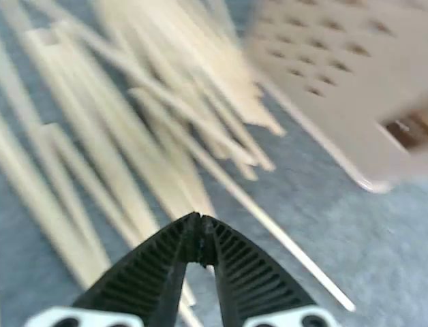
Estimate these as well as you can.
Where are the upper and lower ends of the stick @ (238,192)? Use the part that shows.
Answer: (133,87) and (354,310)
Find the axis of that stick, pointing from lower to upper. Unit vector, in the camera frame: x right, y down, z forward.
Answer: (-0.70, -0.71, 0.02)
